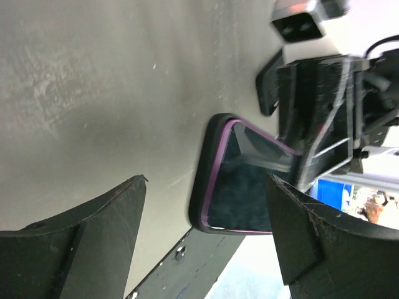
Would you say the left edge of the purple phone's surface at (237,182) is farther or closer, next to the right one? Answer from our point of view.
Closer
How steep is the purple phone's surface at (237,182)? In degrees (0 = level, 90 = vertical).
10 deg
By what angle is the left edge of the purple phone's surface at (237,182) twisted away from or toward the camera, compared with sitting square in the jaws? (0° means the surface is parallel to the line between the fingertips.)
Toward the camera by 45 deg
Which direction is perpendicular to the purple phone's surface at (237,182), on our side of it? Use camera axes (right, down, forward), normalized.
[0.68, 0.07, -0.73]
